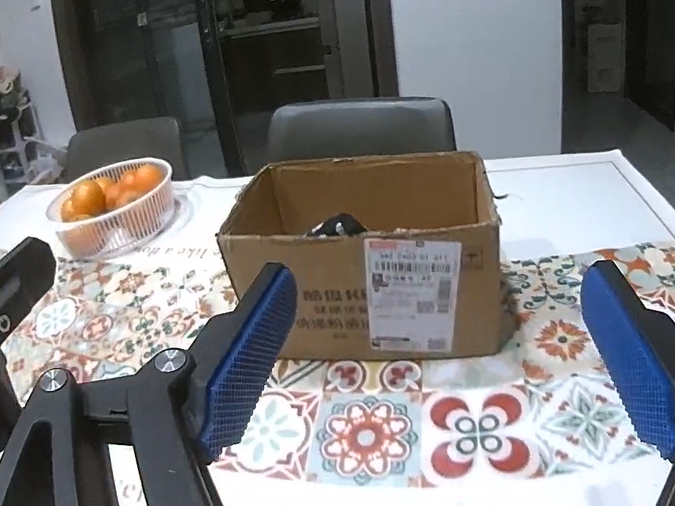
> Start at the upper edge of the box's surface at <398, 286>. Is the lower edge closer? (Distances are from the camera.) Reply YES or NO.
NO
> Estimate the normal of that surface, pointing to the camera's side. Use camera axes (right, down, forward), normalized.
(-0.17, 0.60, -0.79)
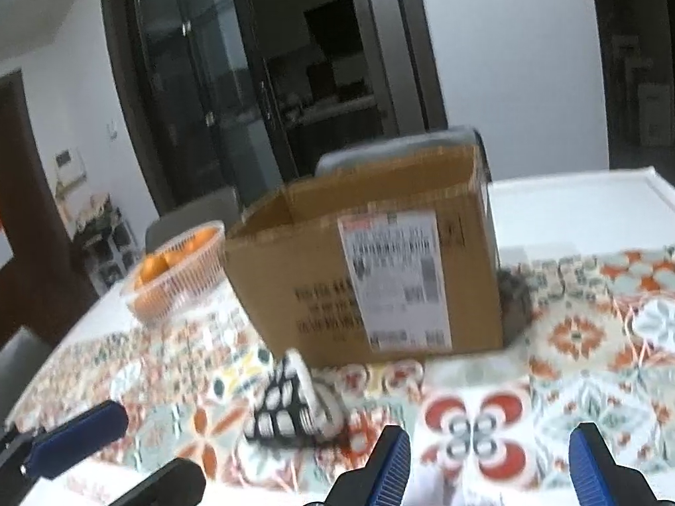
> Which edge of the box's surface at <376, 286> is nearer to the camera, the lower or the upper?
upper
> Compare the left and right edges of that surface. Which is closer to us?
right
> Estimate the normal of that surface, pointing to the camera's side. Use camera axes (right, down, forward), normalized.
(-0.30, 0.49, -0.82)
